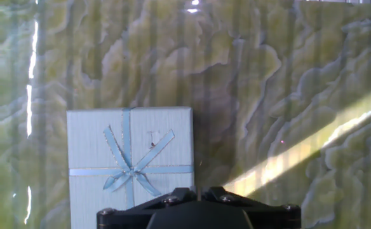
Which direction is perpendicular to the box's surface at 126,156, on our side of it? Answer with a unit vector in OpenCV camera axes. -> [-0.05, 0.05, -1.00]
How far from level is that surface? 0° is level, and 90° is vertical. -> 1°
